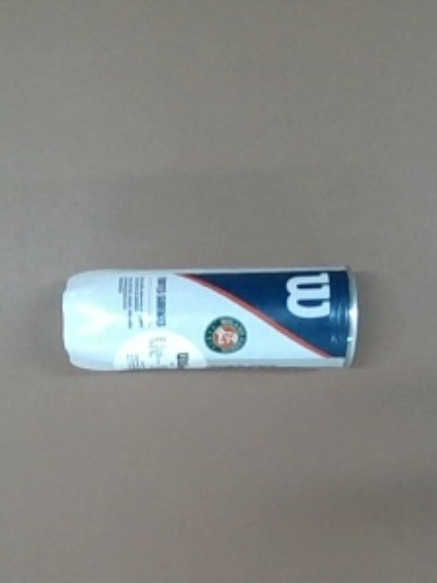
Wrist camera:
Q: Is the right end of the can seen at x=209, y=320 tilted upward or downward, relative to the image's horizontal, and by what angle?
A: 2° upward
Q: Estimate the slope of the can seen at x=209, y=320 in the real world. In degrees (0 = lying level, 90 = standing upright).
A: 1°
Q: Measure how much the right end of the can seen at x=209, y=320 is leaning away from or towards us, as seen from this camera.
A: 1° towards us
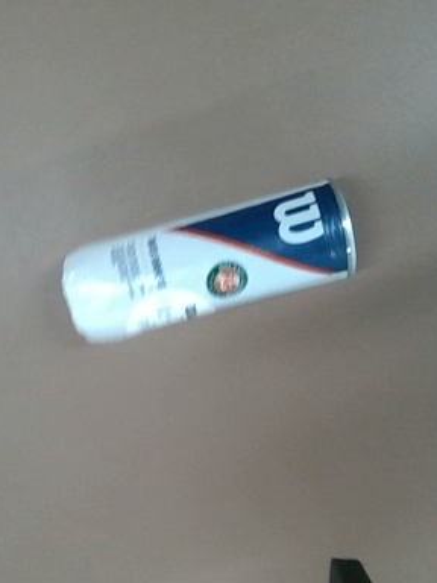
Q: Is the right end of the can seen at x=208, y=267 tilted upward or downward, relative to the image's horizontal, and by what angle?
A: 17° upward
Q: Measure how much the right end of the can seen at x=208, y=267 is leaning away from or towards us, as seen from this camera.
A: 2° towards us
